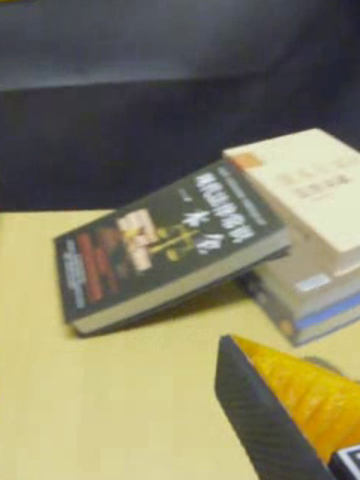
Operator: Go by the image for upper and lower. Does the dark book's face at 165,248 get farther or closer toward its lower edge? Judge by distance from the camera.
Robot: Closer.
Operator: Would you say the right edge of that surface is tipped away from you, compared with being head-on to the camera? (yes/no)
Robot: No.
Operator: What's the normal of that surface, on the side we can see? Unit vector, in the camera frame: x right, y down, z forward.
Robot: (-0.37, -0.60, -0.71)
